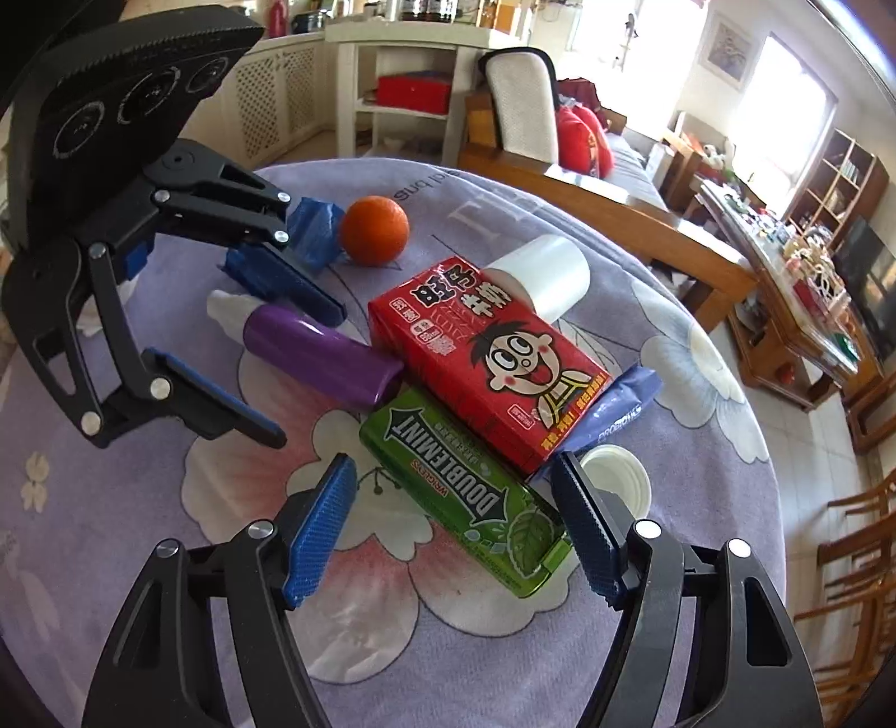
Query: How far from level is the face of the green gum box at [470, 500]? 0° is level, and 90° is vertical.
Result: 2 degrees
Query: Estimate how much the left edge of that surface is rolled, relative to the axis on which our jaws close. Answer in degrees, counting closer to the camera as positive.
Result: 4
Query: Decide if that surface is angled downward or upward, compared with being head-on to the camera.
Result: upward
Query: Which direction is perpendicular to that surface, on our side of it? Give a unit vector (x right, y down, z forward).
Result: [0.06, -0.54, -0.84]
